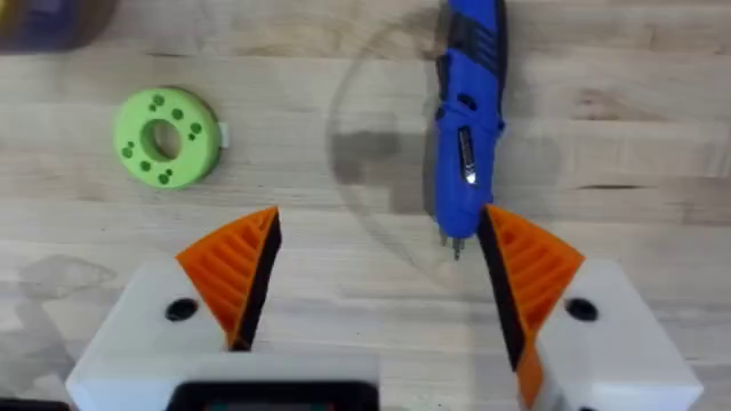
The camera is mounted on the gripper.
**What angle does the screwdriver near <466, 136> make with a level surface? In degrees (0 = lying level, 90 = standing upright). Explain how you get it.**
Ends: lower <454, 259>; upper <480, 0>
Axis, upper to lower (right, down, forward): x=-0.05, y=0.97, z=0.24
Up: x=-0.07, y=0.29, z=-0.96
Result: 3°

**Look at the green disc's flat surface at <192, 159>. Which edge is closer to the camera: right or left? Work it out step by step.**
Normal (right, down, forward): x=-0.09, y=0.28, z=-0.96
Result: right

